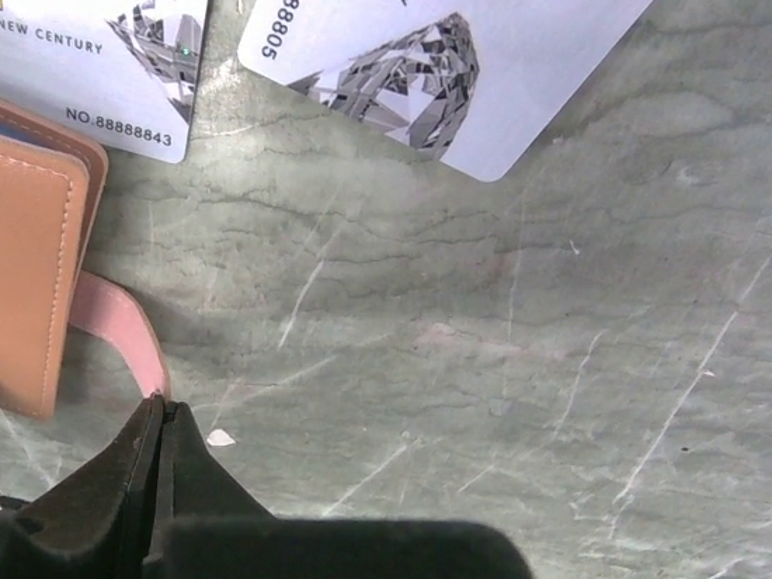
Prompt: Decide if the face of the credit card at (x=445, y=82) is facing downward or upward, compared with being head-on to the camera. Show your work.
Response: Normal (right, down, forward): [-0.03, 0.61, -0.79]
Result: Down.

